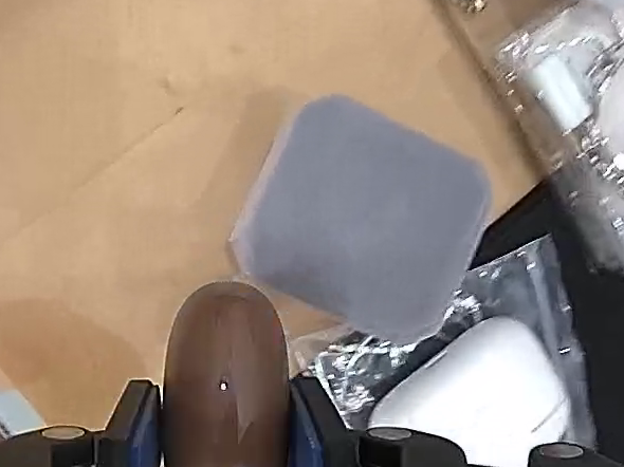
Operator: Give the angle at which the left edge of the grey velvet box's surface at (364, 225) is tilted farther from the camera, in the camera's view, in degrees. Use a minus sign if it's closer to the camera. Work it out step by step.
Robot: Normal (right, down, forward): x=0.14, y=-0.01, z=-0.99
Result: -12
